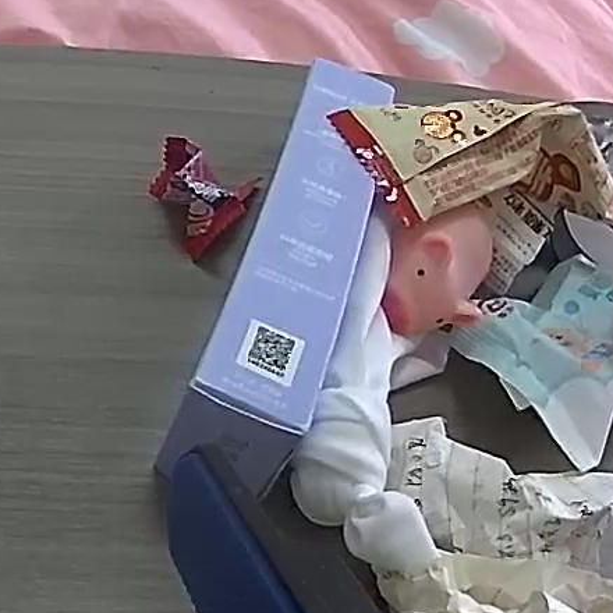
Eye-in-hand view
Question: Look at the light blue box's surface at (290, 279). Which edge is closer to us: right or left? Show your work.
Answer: Normal (right, down, forward): [0.34, -0.59, -0.73]
Result: Left

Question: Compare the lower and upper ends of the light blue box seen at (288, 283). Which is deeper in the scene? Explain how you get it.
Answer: Ends: lower (217, 495); upper (341, 66)
Axis, upper to lower (right, down, forward): [-0.21, 0.73, -0.65]
Result: Upper

